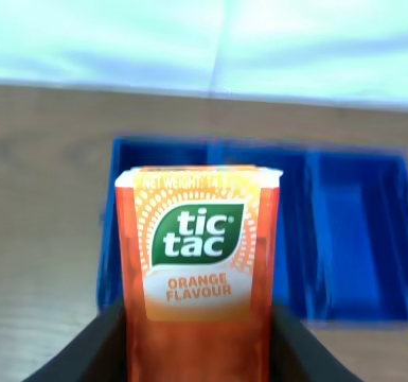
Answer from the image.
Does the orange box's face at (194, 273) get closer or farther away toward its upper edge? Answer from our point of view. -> Closer.
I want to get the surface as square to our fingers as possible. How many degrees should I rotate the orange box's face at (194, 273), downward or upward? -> Turn it 22° downward.
